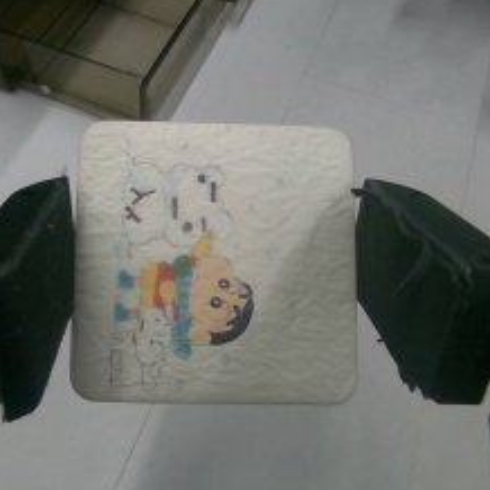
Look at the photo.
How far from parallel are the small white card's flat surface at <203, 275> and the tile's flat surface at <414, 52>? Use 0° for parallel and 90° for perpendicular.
22 deg
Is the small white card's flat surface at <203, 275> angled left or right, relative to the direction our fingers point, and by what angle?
right by 1 deg
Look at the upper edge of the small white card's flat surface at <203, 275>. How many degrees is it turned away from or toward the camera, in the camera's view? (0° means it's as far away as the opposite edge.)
away by 5 deg
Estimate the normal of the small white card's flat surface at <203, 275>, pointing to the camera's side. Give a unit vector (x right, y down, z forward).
[0.14, -0.15, -0.98]
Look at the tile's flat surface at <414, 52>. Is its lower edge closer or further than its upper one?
closer
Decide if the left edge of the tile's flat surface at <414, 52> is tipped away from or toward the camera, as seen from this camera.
toward
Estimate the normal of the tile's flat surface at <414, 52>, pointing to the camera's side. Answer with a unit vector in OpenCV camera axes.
[0.13, -0.51, -0.85]
